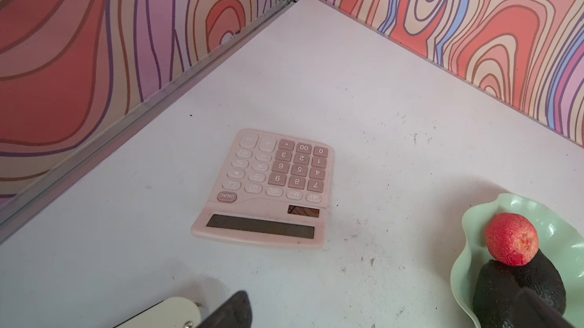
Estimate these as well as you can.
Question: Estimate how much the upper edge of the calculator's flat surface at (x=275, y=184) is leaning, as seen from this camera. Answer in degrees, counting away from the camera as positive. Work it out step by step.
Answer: Normal (right, down, forward): [0.08, -0.62, -0.78]
Result: 35

